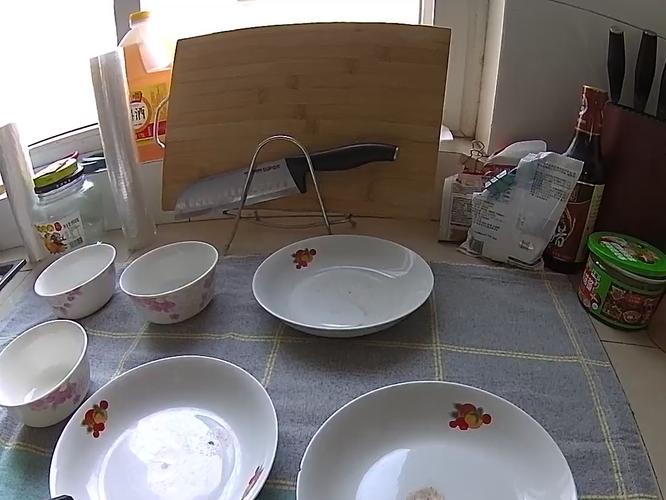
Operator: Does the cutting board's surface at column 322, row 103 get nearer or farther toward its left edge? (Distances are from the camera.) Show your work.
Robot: Normal (right, down, forward): [-0.20, 0.11, -0.97]
Result: farther
